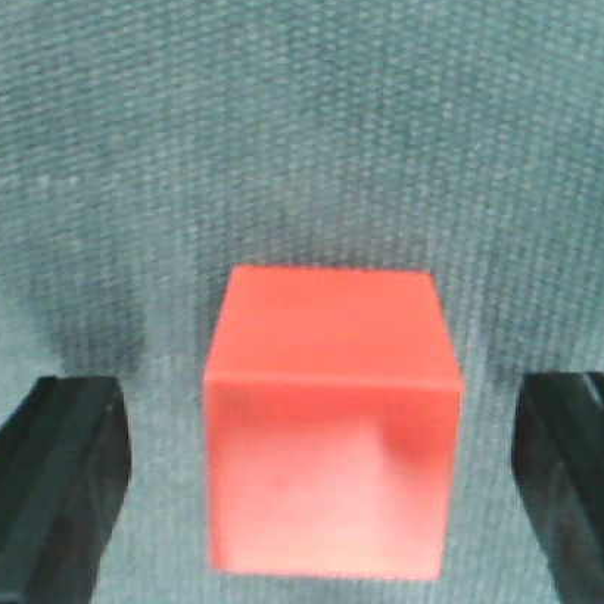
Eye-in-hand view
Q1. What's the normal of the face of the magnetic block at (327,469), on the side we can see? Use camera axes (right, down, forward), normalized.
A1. (-0.07, 0.44, -0.89)

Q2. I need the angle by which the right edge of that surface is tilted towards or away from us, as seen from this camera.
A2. 3 deg towards.

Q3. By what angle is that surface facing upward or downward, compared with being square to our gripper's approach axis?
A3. 1 deg up.

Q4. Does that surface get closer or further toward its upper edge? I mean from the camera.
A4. Closer.

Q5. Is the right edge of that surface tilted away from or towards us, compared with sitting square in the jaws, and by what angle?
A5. 4 deg towards.

